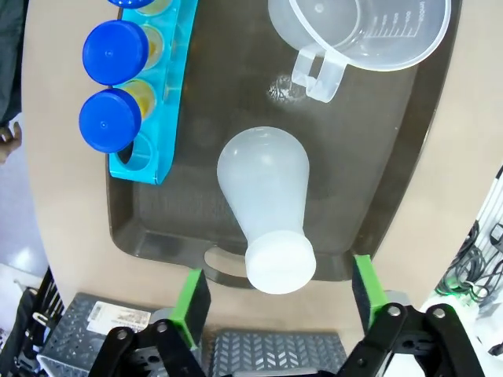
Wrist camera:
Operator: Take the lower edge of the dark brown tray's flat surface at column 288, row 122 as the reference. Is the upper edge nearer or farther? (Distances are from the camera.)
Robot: Nearer
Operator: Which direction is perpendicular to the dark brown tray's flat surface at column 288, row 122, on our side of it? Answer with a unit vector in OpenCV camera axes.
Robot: (0.04, 0.46, -0.89)
